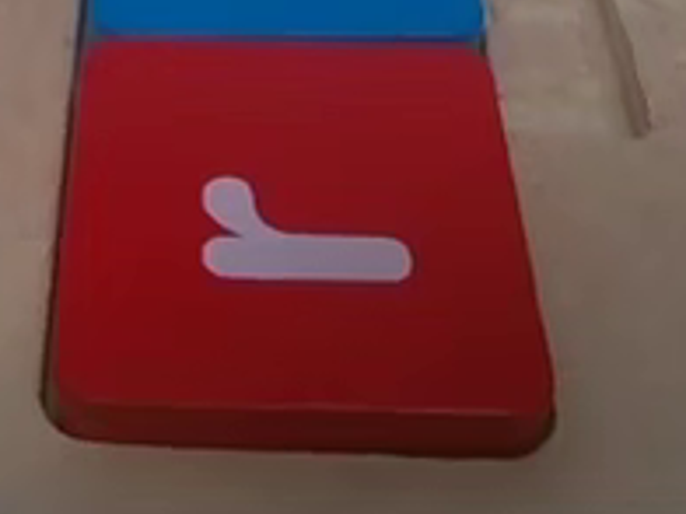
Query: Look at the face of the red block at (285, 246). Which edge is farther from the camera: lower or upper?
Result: the upper edge
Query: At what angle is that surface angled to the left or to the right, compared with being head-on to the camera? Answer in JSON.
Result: {"direction": "right", "degrees": 5}
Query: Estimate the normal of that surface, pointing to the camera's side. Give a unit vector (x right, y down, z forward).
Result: [0.10, -0.55, -0.83]
